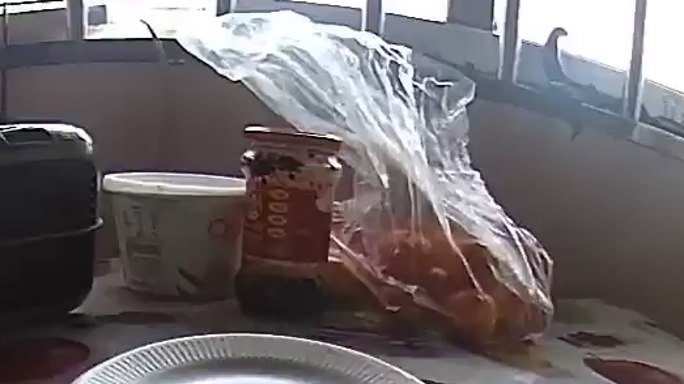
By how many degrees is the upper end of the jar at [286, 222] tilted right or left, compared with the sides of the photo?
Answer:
4° right.
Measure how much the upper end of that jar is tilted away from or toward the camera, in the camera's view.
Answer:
8° toward.
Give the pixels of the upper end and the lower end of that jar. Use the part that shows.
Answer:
[292, 127] and [279, 317]
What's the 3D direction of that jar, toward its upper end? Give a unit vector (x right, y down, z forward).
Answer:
[0.11, -0.99, -0.09]
